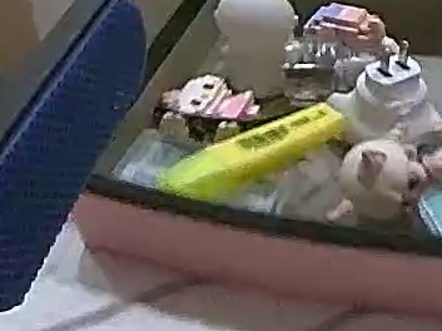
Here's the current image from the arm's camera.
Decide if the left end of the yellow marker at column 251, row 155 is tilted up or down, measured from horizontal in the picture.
Down.
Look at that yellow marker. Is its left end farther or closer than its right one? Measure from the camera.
Closer.
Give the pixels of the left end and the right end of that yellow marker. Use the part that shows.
column 159, row 192 and column 342, row 116
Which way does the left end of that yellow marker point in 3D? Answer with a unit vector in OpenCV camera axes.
x=-0.84, y=0.37, z=-0.40
